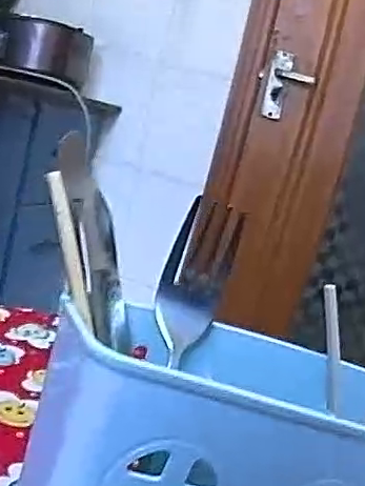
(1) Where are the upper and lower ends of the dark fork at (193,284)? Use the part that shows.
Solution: (217,201) and (167,366)
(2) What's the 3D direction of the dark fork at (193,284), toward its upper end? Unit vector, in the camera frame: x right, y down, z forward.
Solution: [0.28, -0.95, -0.15]
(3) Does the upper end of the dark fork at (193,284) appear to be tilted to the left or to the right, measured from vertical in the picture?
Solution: Right
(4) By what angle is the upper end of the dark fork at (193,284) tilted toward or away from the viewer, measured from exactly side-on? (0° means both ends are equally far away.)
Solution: Toward by 12°
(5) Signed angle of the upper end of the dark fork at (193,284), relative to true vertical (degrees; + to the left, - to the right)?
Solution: 1
